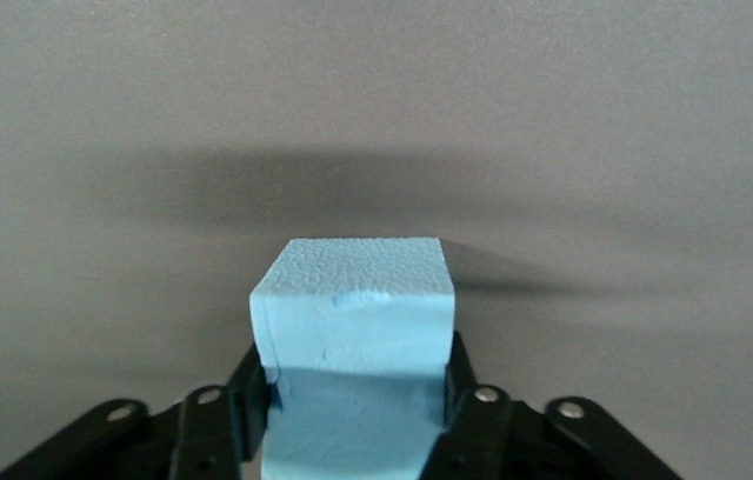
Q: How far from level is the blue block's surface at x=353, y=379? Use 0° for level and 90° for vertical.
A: 9°.
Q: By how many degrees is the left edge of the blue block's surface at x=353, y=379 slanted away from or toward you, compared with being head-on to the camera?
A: Away by 3°.
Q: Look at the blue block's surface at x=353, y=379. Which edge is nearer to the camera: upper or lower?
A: Upper.
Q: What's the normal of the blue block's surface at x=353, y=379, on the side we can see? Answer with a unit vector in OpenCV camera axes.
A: [0.00, 0.27, -0.96]
